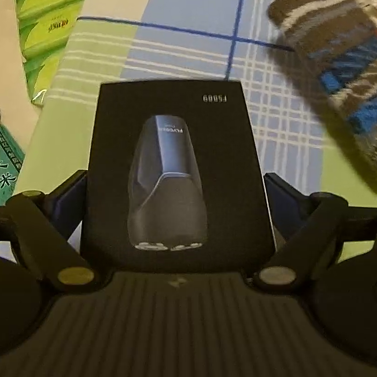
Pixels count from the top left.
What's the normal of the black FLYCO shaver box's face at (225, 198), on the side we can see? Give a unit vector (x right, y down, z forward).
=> [0.03, -0.47, -0.88]
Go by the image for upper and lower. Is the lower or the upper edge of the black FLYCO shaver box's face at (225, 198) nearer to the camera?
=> Lower
